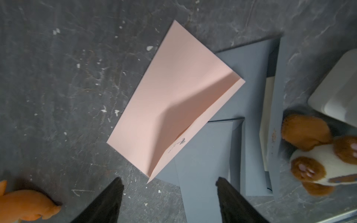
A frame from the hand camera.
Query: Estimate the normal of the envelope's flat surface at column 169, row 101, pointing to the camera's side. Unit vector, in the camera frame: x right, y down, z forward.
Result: [-0.16, 0.32, -0.93]
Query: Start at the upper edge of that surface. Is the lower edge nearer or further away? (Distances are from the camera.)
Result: Further away
